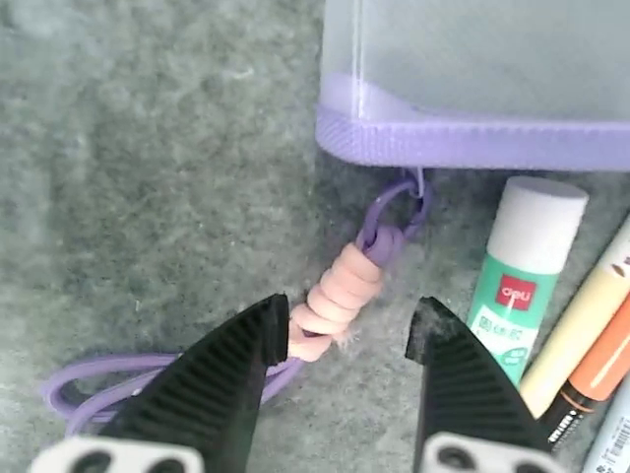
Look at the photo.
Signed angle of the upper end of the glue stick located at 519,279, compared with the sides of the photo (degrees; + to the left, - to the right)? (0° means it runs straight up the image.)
-17

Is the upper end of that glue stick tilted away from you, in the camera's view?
Nope

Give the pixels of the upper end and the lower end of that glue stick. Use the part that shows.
550,179 and 489,377

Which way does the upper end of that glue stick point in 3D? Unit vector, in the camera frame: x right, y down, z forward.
(0.11, -0.93, -0.36)

